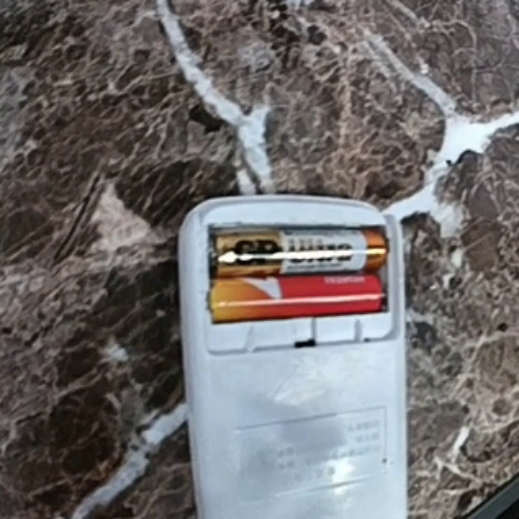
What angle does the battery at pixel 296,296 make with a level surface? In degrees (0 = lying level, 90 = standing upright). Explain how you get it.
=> Ends: left 210,302; right 383,290
Axis, right to left (right, down, forward): x=-0.95, y=0.04, z=-0.29
Up: x=0.30, y=-0.03, z=-0.95
Result: 1 degree
